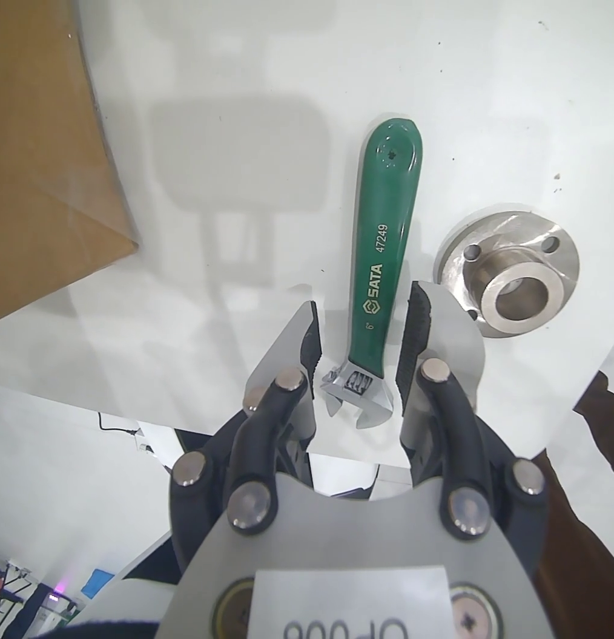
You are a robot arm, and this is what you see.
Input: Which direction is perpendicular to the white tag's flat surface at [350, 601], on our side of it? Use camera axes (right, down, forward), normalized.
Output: [-0.09, -0.83, -0.55]
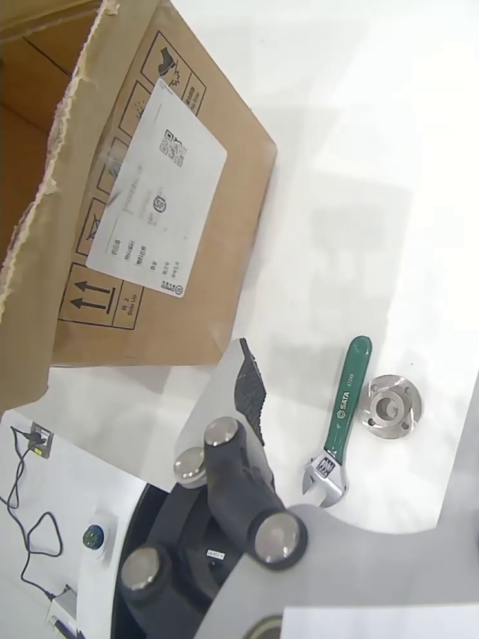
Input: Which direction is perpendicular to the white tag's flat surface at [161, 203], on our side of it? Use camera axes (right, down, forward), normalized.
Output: [0.84, 0.16, -0.52]
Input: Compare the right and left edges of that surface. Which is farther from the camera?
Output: right
